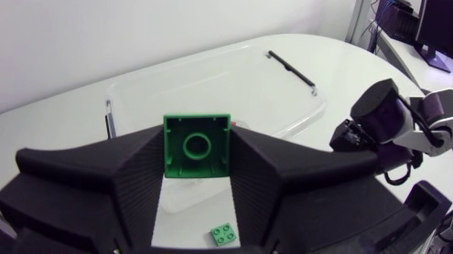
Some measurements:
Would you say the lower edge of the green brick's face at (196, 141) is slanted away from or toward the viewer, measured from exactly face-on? away
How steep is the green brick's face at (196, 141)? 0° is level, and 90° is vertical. 51°
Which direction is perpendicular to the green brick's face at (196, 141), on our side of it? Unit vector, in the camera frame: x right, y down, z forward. [0.13, 0.22, -0.97]
